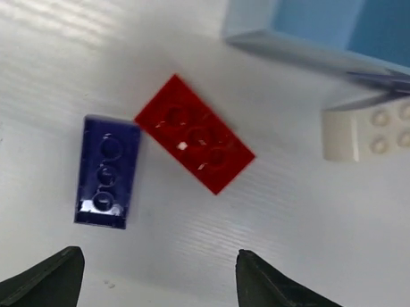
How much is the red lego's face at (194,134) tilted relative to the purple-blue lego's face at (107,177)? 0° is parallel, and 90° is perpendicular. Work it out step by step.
Normal (right, down, forward): x=0.19, y=0.25, z=-0.95
Other normal: x=0.26, y=0.26, z=-0.93
Result: 4 deg

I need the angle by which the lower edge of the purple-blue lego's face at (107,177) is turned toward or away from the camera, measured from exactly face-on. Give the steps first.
Normal (right, down, forward): x=0.26, y=0.26, z=-0.93
Result: 19 deg away

